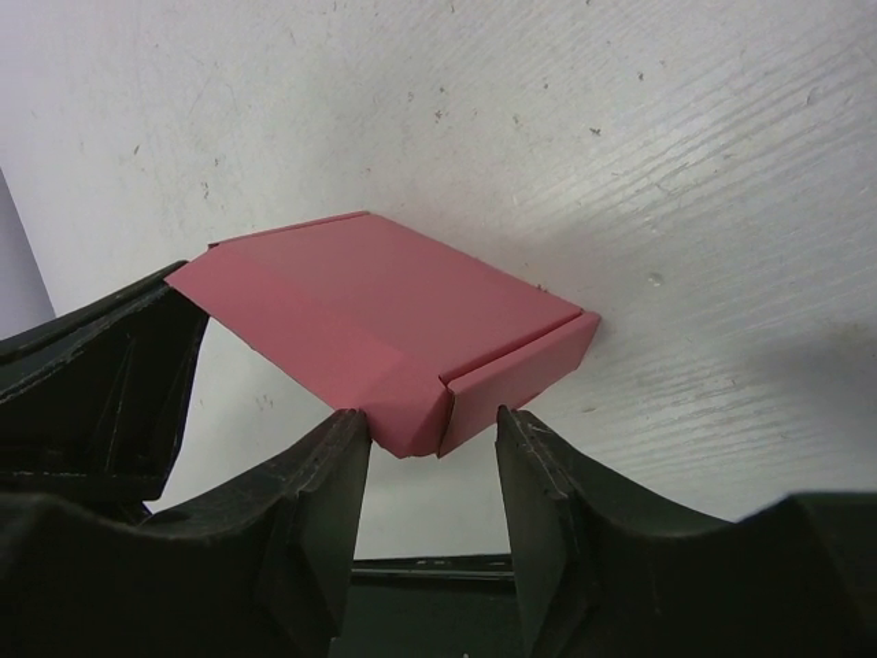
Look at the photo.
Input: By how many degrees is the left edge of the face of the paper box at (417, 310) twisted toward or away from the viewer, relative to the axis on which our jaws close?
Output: Toward by 8°
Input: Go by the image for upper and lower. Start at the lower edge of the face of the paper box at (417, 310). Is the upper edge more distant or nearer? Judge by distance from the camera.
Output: More distant
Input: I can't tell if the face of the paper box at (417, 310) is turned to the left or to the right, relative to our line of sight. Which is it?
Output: Right
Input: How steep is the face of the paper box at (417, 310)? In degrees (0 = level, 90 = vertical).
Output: 87°
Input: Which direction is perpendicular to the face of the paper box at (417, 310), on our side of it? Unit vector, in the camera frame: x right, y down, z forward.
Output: x=0.14, y=-0.87, z=-0.46
